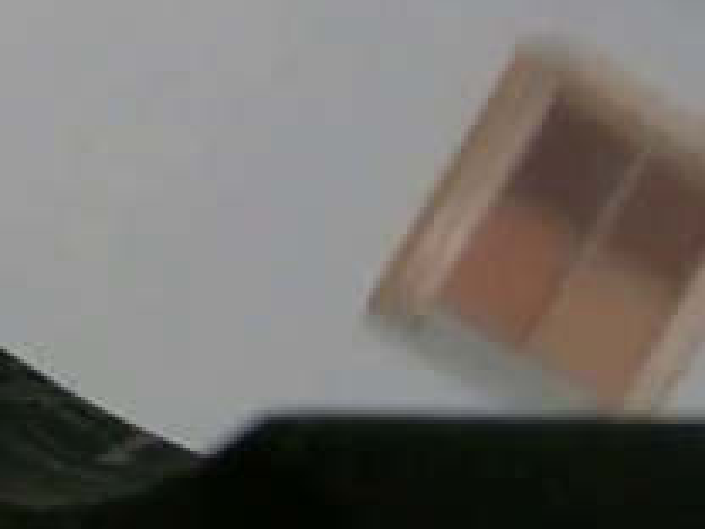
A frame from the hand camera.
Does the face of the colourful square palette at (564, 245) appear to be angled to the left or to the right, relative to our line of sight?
Right
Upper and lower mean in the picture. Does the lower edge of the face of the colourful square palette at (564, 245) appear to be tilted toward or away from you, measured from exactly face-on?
Away
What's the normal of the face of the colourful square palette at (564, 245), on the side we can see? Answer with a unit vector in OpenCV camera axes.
x=0.55, y=0.26, z=-0.80
